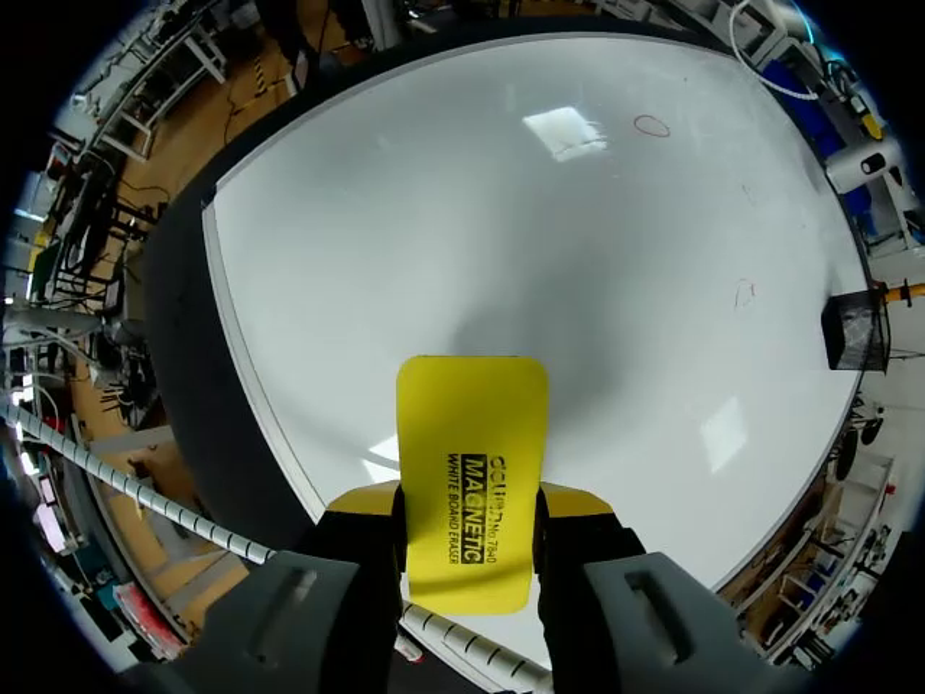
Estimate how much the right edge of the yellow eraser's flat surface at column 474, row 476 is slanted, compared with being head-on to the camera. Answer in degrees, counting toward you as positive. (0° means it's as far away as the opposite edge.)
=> -2
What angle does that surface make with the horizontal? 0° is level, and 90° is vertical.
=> 3°.
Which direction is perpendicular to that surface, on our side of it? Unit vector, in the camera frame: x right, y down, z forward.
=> x=0.00, y=-0.09, z=-1.00
